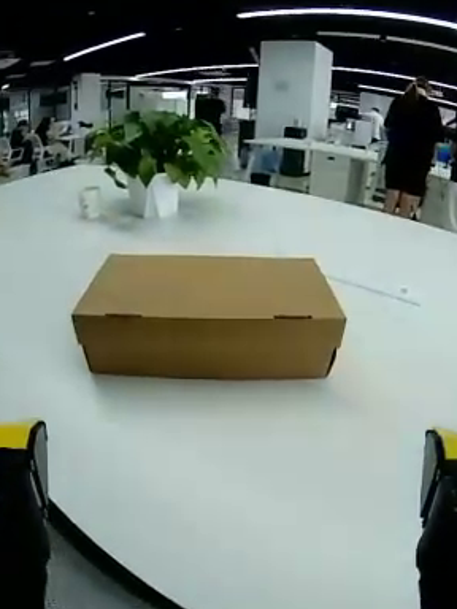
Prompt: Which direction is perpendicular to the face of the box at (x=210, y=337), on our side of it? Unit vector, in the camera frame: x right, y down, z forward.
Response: (0.02, 0.56, -0.83)

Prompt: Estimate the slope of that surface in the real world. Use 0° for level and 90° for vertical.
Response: 89°

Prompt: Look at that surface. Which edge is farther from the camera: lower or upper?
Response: The lower edge

